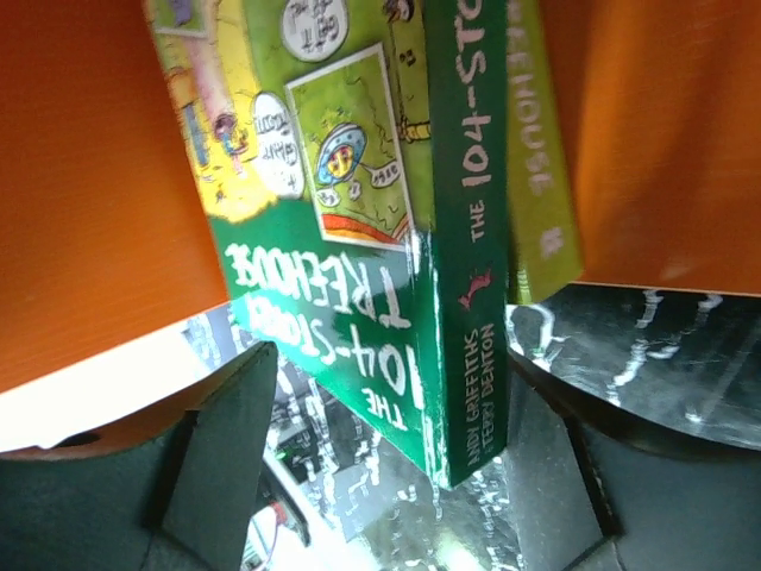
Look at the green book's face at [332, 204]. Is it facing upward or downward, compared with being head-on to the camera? Down.
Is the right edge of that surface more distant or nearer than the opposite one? Nearer.
